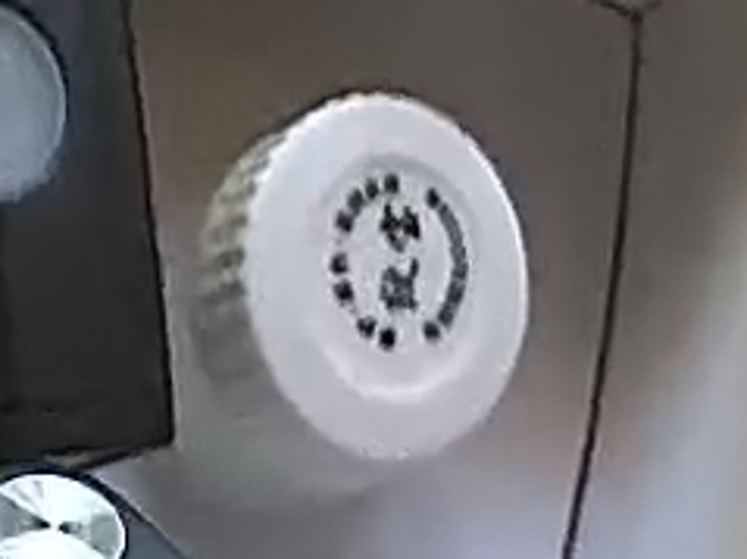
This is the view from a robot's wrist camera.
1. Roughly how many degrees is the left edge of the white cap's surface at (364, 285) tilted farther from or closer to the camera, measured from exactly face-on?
35° closer to the camera
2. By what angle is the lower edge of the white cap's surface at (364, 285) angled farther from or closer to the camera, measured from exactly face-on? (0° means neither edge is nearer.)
17° closer to the camera
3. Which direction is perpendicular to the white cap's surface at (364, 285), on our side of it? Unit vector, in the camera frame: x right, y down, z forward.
(0.56, -0.25, -0.79)
